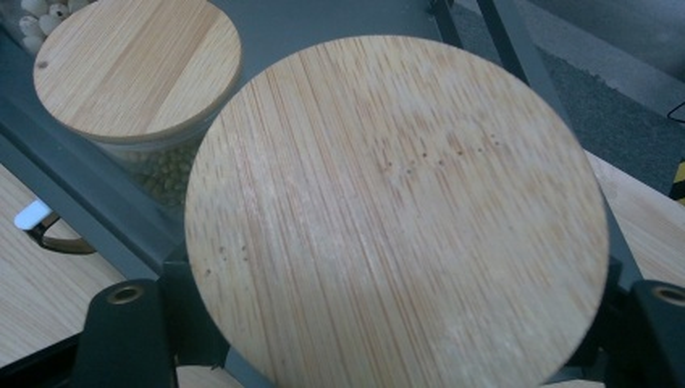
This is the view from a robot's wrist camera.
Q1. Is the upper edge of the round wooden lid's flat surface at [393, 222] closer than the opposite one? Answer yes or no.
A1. No.

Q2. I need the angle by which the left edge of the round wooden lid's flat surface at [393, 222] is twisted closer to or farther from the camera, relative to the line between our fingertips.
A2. Farther by 2°.

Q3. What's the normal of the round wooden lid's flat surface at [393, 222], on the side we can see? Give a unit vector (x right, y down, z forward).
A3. x=-0.03, y=-0.30, z=-0.95

